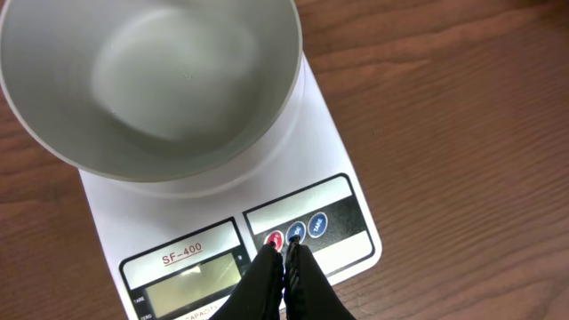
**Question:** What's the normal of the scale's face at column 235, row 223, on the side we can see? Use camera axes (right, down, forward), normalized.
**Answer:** x=0.13, y=-0.07, z=-0.99

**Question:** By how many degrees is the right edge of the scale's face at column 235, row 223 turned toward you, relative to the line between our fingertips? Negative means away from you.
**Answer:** -8

